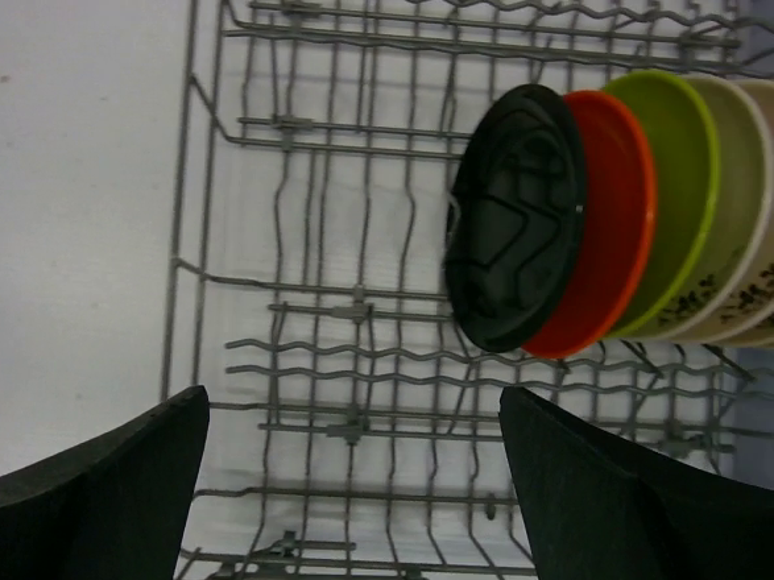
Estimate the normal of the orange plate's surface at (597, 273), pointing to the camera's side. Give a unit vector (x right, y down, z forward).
(-0.94, -0.15, -0.30)
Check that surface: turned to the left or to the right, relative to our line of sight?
left
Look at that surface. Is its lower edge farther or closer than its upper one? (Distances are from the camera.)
closer
